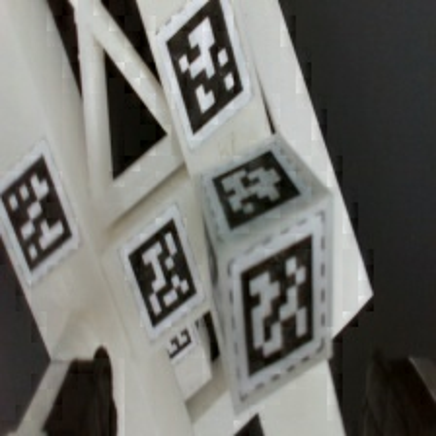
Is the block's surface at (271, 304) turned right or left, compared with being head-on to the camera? Right.
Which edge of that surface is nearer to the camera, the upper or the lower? Upper.
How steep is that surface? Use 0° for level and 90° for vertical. 16 deg.
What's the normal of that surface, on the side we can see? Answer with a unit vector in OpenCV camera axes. (0.25, 0.41, -0.88)
